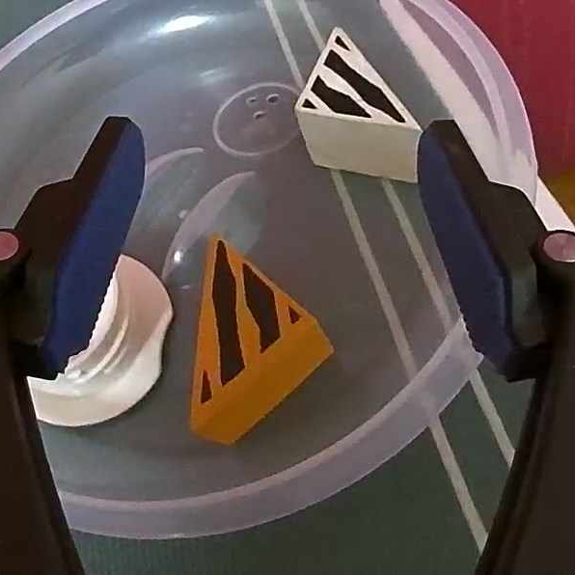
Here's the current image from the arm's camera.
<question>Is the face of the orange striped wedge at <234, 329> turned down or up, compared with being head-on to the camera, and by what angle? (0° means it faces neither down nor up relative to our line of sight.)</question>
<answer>20 deg up</answer>
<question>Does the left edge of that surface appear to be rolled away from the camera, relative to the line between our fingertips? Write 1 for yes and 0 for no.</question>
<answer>1</answer>
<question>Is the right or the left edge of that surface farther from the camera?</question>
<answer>Left</answer>
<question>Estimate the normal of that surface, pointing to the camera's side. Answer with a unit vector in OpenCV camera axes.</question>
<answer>[-0.23, -0.39, -0.89]</answer>
